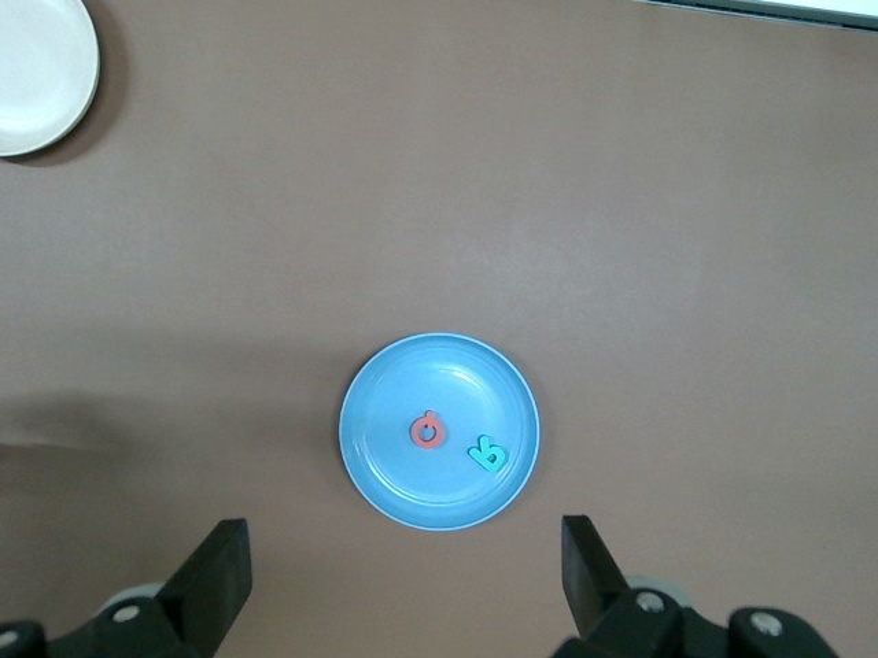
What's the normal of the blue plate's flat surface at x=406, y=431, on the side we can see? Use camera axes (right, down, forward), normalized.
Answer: x=-0.01, y=0.02, z=-1.00
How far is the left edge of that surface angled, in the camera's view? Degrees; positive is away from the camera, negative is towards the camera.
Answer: 4
